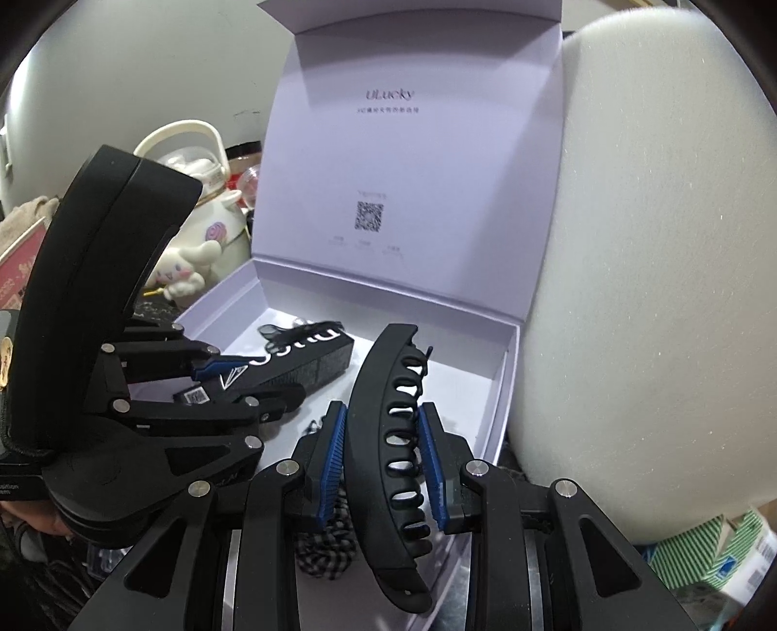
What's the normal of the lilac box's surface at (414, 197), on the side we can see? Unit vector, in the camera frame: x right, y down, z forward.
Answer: x=-0.39, y=0.25, z=-0.89
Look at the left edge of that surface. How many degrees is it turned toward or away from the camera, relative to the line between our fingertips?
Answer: Away from the camera by 24°.
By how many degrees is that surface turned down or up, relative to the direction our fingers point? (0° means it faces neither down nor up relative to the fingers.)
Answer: Down by 4°.
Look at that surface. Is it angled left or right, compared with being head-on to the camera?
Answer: Left.
